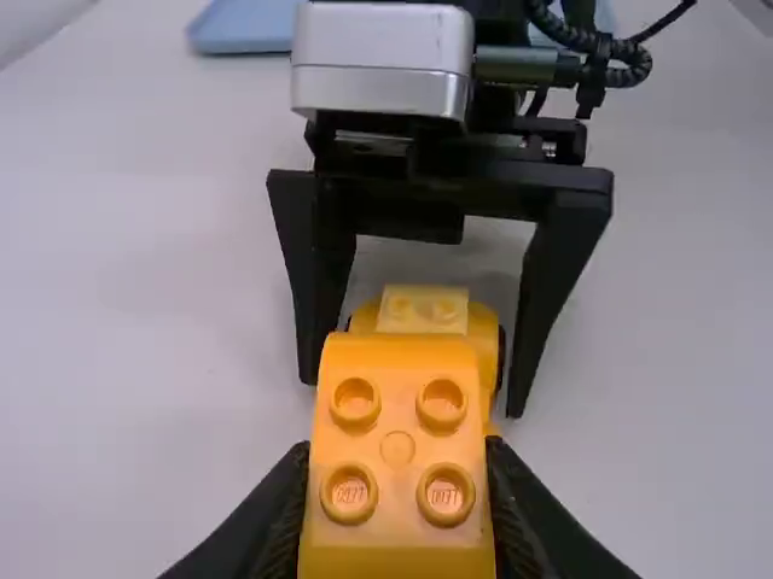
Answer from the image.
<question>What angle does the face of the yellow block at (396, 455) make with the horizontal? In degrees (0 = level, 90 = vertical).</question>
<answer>8 degrees</answer>
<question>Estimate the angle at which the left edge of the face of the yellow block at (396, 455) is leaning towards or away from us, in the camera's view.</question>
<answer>Away from us by 2 degrees</answer>
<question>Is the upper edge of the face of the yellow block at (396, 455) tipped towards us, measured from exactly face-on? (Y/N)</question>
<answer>N</answer>
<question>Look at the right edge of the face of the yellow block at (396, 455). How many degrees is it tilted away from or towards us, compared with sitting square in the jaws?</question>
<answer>Towards us by 1 degree</answer>
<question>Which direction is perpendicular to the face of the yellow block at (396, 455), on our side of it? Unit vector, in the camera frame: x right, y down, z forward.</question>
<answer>(-0.04, -0.55, -0.84)</answer>
